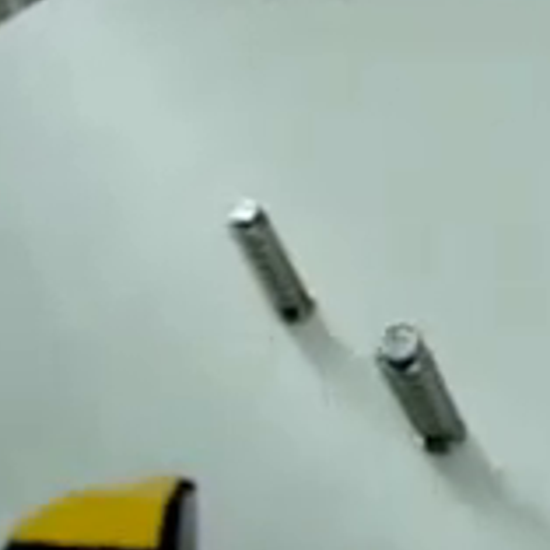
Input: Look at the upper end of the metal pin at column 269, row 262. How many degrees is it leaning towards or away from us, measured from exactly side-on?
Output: Towards us by 42°
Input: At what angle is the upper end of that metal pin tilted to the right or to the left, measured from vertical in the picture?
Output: To the left by 29°
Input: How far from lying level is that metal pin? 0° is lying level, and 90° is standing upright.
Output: 90°
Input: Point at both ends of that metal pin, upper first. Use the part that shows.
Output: column 238, row 206 and column 301, row 319
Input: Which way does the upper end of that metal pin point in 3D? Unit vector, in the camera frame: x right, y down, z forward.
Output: (-0.36, -0.64, -0.67)
